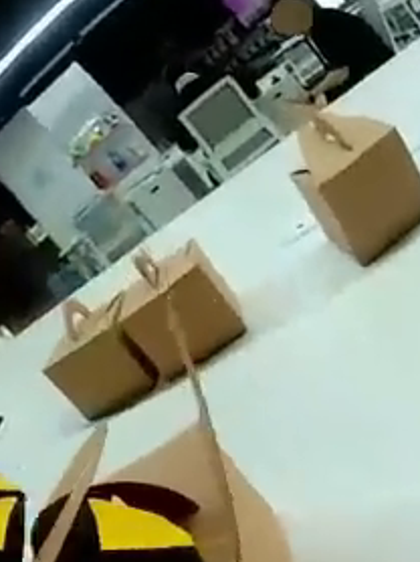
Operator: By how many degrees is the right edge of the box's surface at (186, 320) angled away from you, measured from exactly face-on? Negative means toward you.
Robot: 1
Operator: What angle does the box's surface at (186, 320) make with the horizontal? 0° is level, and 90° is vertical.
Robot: 90 deg
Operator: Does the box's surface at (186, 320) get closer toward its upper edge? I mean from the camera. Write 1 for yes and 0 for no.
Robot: 1
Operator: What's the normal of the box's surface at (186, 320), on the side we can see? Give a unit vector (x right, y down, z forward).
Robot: [0.08, 0.34, -0.94]
